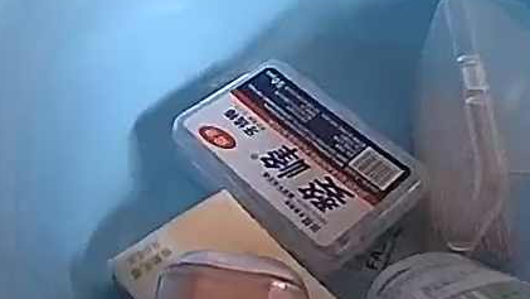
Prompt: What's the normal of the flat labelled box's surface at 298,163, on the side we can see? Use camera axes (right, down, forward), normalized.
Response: (0.03, -0.60, -0.80)

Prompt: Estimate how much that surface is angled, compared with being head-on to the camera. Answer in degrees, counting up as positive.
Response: 36

